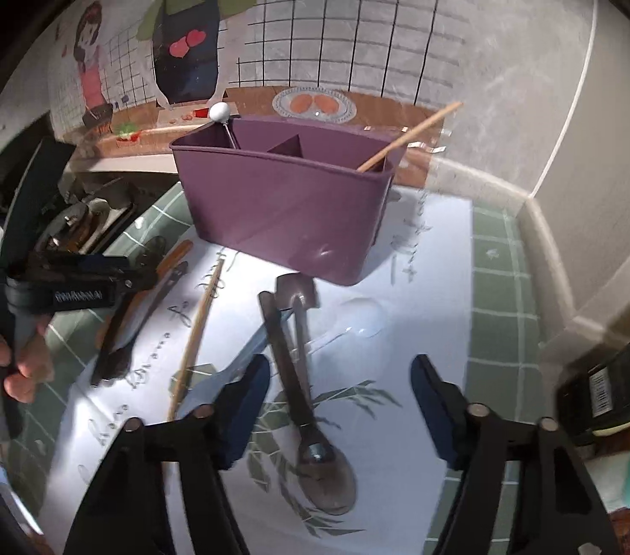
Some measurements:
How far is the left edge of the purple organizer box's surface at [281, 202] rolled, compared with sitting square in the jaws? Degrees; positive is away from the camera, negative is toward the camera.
19
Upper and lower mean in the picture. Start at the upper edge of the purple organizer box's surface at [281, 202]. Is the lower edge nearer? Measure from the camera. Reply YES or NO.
NO
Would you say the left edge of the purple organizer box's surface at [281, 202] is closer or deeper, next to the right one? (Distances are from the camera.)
deeper
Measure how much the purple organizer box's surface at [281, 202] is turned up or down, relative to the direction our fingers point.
down by 36 degrees
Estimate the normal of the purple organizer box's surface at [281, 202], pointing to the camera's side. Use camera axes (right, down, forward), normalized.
(-0.39, 0.70, -0.59)
